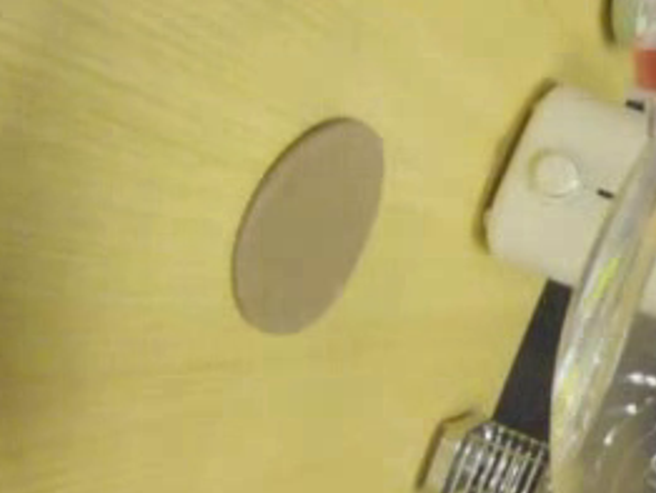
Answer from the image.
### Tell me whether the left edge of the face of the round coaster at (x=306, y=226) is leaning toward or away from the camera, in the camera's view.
toward

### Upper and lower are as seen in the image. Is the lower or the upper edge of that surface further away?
lower

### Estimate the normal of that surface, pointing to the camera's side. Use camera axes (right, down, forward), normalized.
x=0.75, y=0.36, z=-0.55

